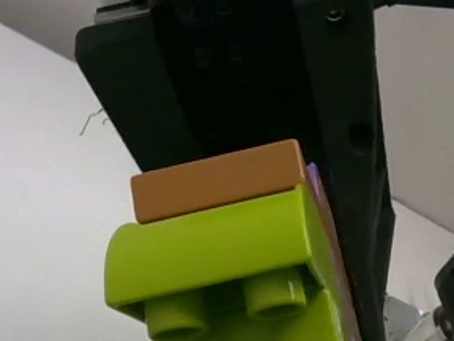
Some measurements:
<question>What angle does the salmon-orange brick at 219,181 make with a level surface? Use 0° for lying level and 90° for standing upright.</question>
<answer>45°</answer>
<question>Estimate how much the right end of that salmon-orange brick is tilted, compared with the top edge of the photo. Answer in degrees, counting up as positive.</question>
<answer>14</answer>
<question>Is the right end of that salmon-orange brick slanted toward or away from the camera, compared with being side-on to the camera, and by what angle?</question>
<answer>Toward by 12°</answer>
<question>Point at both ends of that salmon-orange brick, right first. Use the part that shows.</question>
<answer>303,160 and 131,204</answer>
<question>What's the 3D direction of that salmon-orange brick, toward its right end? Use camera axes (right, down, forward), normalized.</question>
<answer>[0.95, -0.26, -0.19]</answer>
